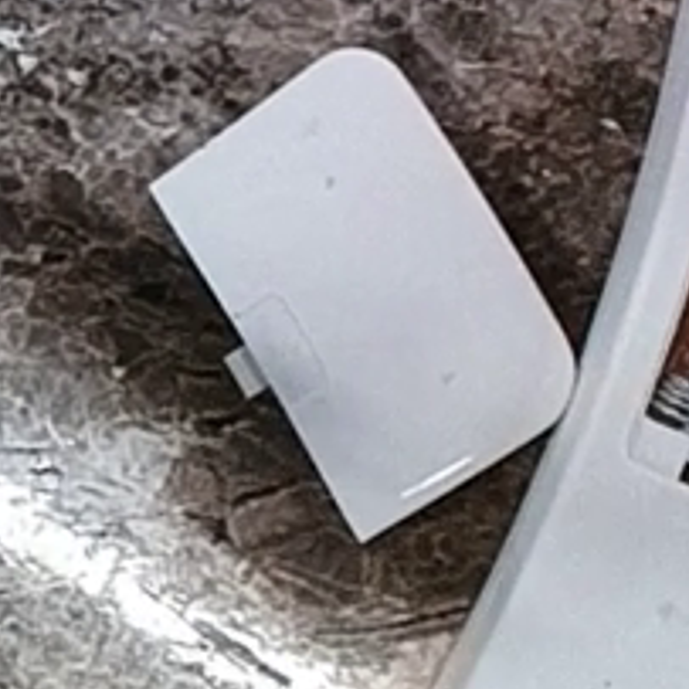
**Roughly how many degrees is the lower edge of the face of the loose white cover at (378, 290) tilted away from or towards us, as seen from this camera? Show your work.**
Normal (right, down, forward): x=-0.02, y=0.11, z=-0.99
Result: 4° away from us

